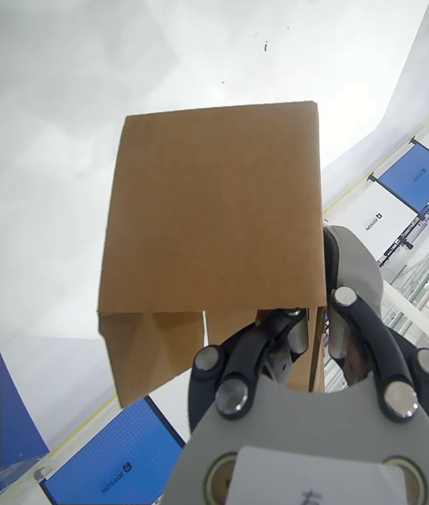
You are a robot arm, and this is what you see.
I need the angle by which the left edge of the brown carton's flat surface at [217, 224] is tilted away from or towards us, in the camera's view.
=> 25 degrees away
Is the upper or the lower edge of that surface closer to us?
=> lower
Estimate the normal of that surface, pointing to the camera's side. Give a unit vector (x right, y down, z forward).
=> [-0.42, -0.16, -0.89]
